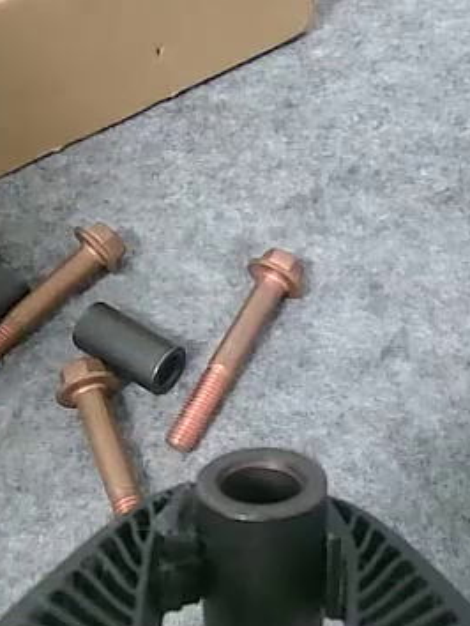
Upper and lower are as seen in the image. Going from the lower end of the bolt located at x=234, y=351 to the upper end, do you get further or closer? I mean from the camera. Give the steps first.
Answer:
Ends: upper x=291, y=254; lower x=176, y=449
Axis, lower to upper (right, down, forward): (0.49, -0.81, 0.31)
Result: further
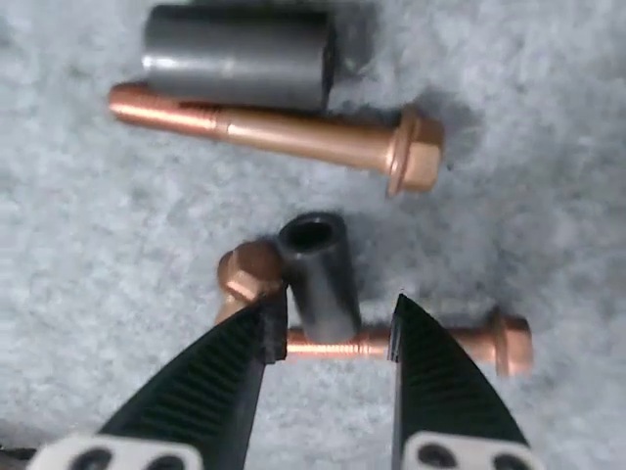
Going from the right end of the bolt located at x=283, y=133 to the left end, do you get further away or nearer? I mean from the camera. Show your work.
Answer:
Ends: left x=109, y=101; right x=440, y=162
Axis, right to left (right, down, forward): (-0.97, -0.20, 0.14)
Result: further away
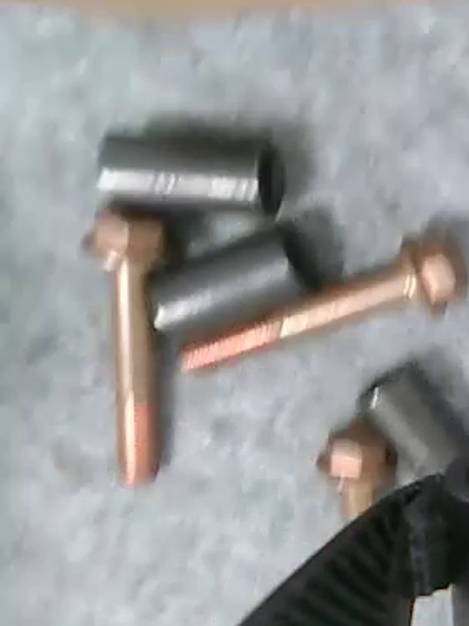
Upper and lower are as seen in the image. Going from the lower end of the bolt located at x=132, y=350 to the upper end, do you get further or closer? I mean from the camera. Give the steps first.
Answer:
Ends: upper x=123, y=212; lower x=141, y=485
Axis, lower to upper (right, down, forward): (0.02, -0.90, -0.44)
Result: closer
